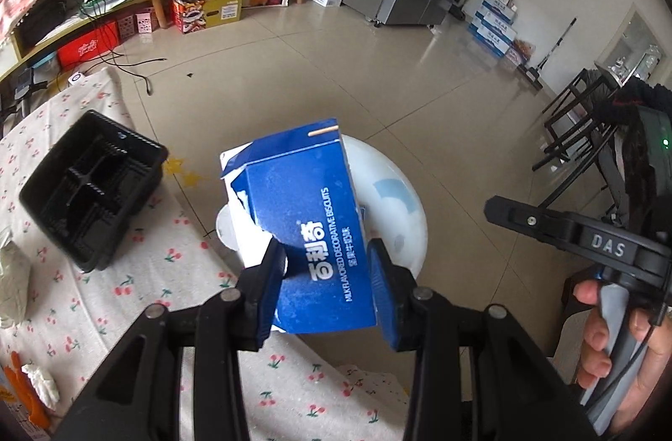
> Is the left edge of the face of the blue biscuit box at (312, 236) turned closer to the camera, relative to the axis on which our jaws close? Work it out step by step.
Normal (right, down, forward): (-0.11, 0.14, -0.98)
Line between the fingertips: (1.00, 0.00, 0.06)
Result: Nope
